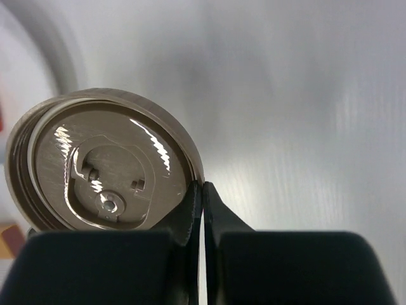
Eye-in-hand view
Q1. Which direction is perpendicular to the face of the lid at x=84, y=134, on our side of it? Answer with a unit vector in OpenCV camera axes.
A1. x=-0.10, y=0.38, z=-0.92

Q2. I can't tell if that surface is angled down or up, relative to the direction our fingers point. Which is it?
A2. Up

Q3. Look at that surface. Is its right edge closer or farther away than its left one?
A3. Closer

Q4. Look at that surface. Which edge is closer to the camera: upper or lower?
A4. The upper edge

